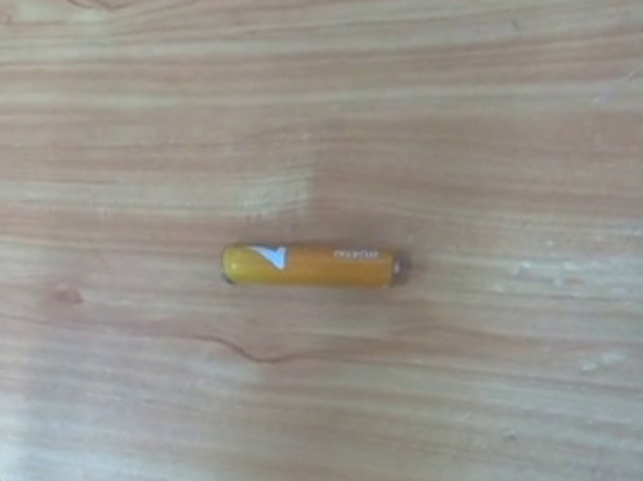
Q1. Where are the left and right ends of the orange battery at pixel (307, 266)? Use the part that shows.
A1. (221, 262) and (400, 270)

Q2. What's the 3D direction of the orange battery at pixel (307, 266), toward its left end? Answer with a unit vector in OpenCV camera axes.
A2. [-1.00, -0.06, 0.07]

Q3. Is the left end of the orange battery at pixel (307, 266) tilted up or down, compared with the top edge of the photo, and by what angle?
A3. Up by 2°

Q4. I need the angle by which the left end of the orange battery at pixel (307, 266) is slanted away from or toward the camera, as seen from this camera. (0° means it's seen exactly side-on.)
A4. Away by 5°

